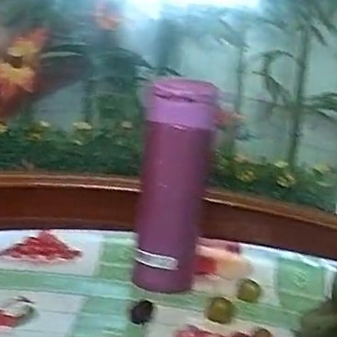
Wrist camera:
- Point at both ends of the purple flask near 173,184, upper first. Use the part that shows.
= 180,77 and 164,293
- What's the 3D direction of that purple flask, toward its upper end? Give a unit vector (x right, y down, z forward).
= x=0.09, y=-0.99, z=-0.11
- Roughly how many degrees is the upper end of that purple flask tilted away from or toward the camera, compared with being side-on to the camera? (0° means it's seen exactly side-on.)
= 8 degrees toward the camera
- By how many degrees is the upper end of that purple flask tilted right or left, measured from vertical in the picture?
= 4 degrees right
